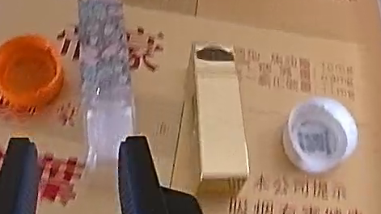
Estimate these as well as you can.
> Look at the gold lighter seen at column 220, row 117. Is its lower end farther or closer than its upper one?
closer
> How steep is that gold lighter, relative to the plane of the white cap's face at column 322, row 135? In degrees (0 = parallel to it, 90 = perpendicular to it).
1°
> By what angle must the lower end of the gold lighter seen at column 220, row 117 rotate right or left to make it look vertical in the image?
turn it left by 7°
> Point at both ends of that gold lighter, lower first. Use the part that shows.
column 227, row 193 and column 210, row 42
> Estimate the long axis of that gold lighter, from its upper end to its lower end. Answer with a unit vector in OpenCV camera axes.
x=0.08, y=0.86, z=-0.50
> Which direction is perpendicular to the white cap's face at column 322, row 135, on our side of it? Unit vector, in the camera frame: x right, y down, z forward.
x=0.05, y=-0.49, z=-0.87
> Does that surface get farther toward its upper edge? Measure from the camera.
yes
